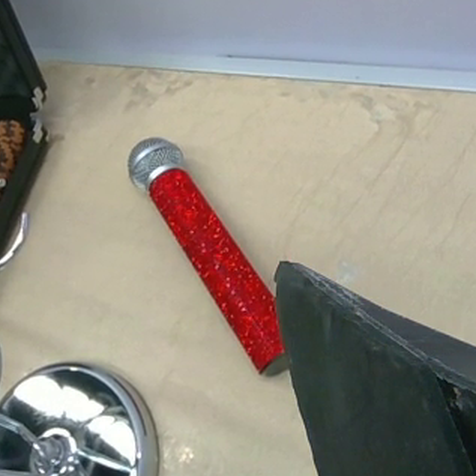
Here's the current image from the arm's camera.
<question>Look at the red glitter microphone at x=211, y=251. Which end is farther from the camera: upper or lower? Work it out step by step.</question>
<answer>Ends: upper x=141, y=141; lower x=285, y=368
Axis, lower to upper (right, down, forward): (-0.49, -0.74, 0.46)
Result: upper</answer>
